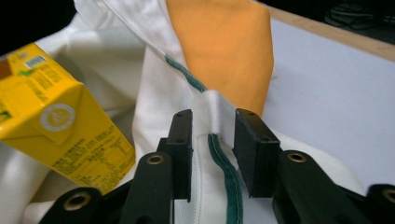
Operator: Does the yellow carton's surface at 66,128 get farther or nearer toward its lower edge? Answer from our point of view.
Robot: farther
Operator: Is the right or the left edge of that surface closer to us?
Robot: the left edge
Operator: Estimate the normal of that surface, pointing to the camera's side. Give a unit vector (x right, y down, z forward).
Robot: [0.74, 0.44, -0.51]
